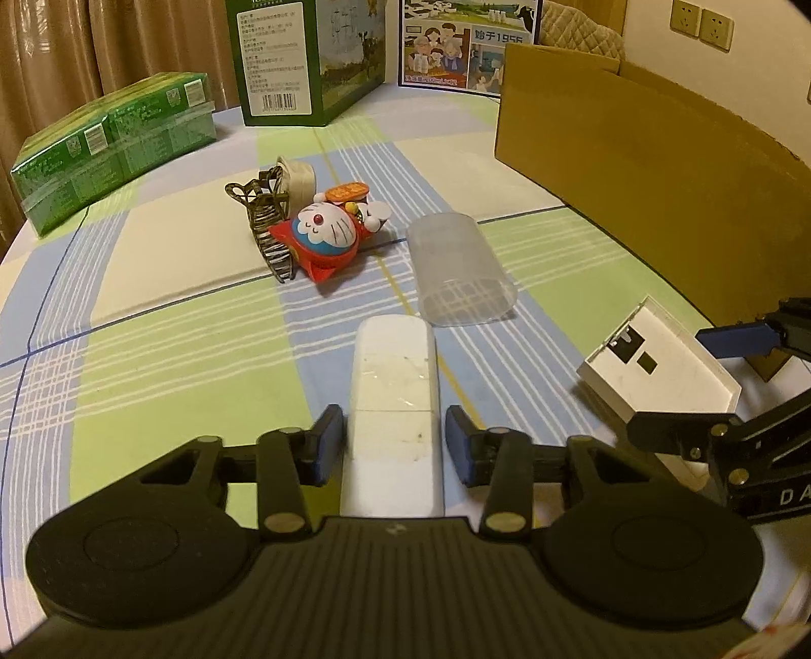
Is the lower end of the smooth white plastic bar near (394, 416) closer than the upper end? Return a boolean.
True
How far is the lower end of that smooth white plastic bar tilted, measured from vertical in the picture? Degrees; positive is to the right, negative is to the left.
2
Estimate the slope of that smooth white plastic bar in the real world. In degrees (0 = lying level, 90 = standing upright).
4 deg
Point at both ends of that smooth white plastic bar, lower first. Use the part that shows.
(397, 517) and (390, 314)
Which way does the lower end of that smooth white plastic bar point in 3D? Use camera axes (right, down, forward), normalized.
x=0.05, y=0.72, z=-0.69
